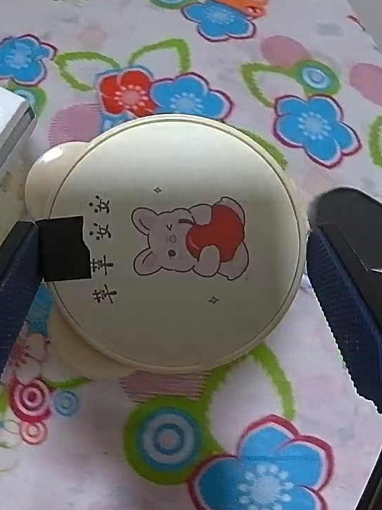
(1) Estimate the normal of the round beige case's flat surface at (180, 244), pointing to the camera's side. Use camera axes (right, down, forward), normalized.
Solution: (0.04, -0.13, -0.99)
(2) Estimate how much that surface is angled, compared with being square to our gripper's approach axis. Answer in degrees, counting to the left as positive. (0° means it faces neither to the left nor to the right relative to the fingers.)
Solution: 0
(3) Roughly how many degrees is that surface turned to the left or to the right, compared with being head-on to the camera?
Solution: to the right by 1°
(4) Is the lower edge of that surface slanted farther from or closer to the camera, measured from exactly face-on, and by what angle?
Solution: closer to the camera by 9°
